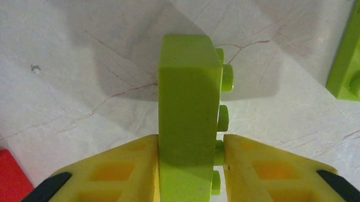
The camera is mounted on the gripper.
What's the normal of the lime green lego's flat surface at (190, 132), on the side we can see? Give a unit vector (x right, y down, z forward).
[0.00, 0.51, -0.86]
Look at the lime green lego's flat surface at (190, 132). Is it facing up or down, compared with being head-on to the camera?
down
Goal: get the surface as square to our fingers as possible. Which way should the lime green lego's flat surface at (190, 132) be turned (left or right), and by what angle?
turn it left by 2 degrees
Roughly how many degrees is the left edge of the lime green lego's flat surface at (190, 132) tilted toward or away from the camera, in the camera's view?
toward by 3 degrees
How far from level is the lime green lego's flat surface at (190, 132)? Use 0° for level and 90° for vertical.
4 degrees
